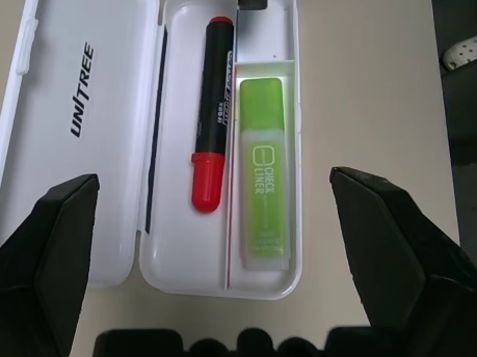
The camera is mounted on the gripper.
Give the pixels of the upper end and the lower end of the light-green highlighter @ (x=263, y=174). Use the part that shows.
(x=260, y=79) and (x=266, y=270)
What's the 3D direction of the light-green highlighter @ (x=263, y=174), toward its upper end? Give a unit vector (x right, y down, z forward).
[-0.01, -0.98, 0.21]
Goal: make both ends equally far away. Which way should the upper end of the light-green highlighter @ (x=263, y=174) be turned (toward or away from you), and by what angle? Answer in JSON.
{"turn": "toward", "degrees": 13}
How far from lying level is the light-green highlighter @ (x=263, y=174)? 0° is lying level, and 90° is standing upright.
5°.
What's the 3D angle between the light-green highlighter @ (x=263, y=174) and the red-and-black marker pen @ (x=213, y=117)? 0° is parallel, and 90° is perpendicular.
5°.
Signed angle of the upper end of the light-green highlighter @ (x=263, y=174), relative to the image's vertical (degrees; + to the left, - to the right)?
2
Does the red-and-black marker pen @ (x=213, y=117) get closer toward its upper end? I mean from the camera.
No.
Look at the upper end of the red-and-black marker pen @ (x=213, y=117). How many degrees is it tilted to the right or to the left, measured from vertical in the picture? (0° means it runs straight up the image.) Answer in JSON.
{"direction": "right", "degrees": 5}
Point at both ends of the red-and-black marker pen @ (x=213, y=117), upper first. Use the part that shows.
(x=222, y=16) and (x=205, y=212)
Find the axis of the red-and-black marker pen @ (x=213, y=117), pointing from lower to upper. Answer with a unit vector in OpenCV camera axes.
[0.06, -0.96, 0.26]
